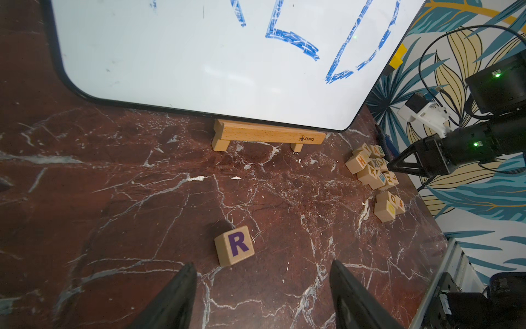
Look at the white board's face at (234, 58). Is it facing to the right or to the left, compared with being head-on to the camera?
Right
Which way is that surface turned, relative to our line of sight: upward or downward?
Down
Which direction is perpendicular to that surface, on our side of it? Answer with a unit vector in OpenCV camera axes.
(0.49, 0.61, -0.63)
